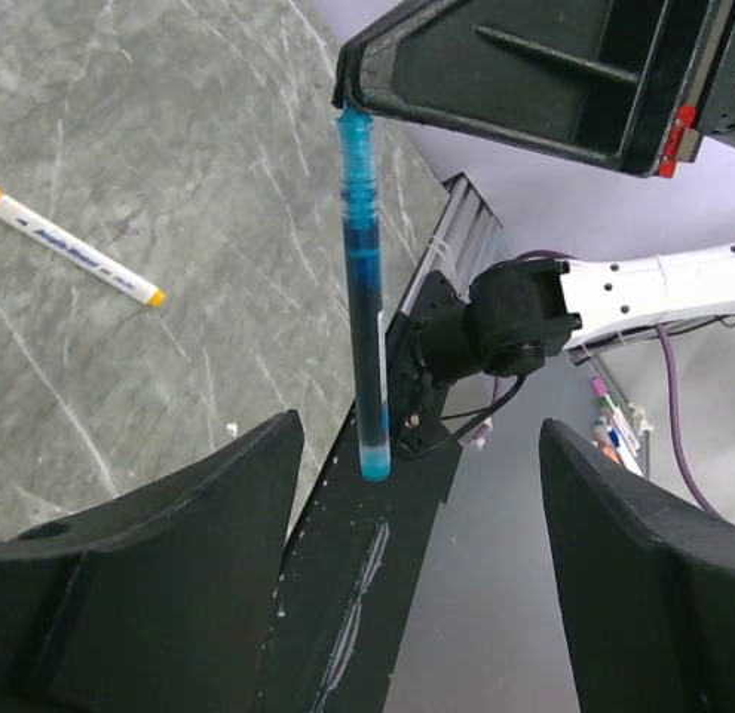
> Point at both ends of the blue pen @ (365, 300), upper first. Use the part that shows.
(354, 109) and (376, 481)
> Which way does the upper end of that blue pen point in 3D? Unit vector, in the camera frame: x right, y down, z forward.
[-0.05, -0.87, -0.49]
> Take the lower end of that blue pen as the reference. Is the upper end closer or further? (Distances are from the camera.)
Closer
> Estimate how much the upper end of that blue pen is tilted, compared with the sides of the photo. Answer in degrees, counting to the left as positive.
3
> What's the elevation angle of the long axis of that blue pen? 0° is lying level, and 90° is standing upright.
33°
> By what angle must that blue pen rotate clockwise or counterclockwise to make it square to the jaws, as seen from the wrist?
0°
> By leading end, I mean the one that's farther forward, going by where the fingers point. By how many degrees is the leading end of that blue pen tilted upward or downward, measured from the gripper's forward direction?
69° up
